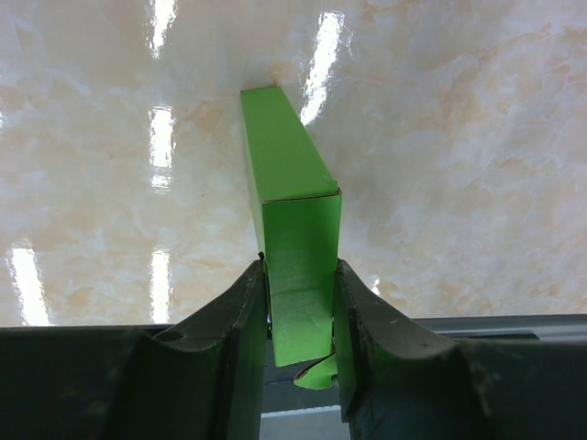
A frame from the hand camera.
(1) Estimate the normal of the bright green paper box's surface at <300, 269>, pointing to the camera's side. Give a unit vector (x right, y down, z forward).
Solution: (0.17, 0.56, -0.81)
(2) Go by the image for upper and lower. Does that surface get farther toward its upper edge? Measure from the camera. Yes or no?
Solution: no
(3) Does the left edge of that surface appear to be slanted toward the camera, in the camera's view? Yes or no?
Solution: yes
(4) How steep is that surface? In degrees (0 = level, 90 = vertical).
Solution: 3°
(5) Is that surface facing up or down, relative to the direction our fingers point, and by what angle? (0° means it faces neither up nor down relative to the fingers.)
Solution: 15° up
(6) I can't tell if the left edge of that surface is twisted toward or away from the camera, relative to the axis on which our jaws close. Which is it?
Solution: toward the camera
